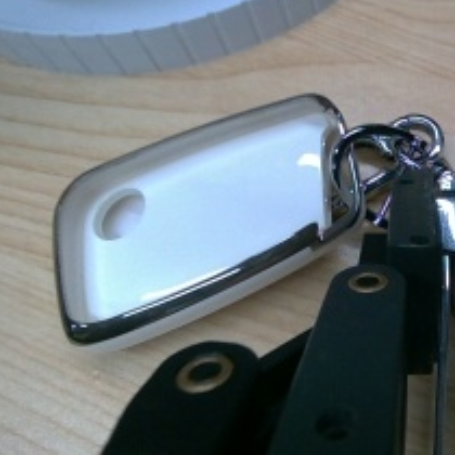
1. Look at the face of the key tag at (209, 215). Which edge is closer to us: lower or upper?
lower
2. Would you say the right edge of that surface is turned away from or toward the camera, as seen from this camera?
toward
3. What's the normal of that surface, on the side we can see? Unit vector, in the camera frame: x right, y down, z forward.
[-0.31, -0.34, -0.88]
